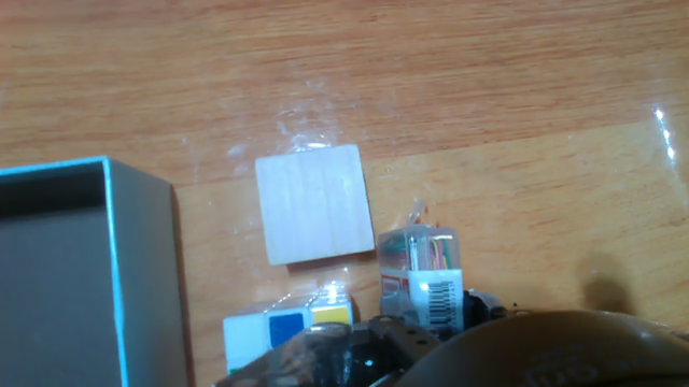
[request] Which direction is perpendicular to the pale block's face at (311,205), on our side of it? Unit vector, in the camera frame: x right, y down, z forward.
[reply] [-0.01, -0.11, -0.99]
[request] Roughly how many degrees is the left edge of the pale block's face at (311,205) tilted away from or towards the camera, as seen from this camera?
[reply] away from the camera by 4 degrees
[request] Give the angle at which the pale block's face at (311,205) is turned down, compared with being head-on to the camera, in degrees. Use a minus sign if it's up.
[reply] -5
